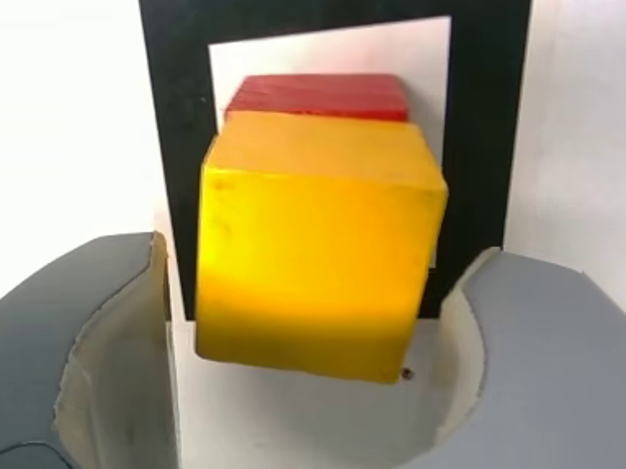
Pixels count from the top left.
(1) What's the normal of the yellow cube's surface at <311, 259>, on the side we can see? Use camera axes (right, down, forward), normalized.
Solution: [-0.04, 0.26, -0.97]
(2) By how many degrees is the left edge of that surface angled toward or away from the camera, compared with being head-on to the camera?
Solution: 2° away
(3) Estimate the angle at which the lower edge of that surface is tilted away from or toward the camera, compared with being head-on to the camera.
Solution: 17° away
